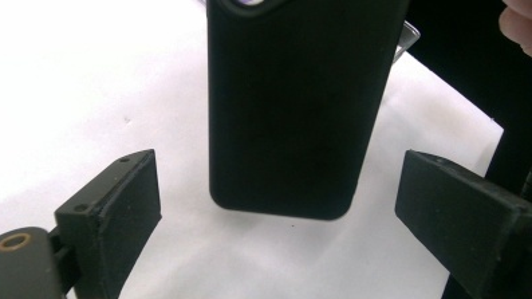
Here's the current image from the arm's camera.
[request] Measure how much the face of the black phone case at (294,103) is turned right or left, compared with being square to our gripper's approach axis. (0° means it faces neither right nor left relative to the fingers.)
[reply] 6° left
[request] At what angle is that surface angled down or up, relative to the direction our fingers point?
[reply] 12° down
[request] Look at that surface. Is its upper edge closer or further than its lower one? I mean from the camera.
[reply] closer
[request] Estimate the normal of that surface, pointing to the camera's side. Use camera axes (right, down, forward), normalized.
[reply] x=-0.05, y=0.46, z=-0.89
